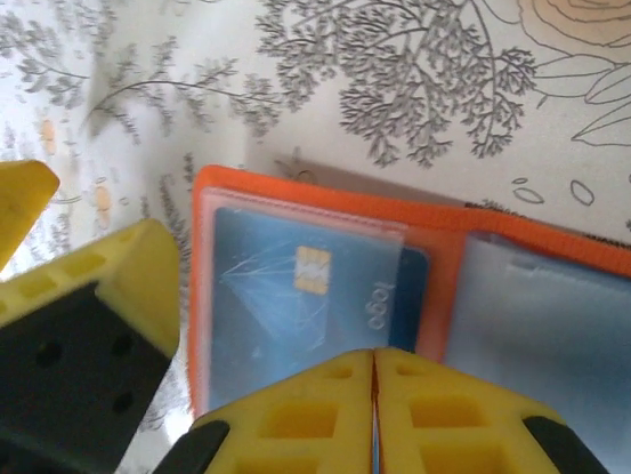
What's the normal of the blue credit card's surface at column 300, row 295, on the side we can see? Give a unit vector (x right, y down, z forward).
x=-0.45, y=0.14, z=-0.88
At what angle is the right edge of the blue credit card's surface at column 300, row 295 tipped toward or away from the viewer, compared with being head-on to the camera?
29° toward the viewer
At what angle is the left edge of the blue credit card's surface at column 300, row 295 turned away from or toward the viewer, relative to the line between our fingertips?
20° away from the viewer
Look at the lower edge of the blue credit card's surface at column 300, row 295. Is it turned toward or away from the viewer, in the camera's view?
away from the viewer
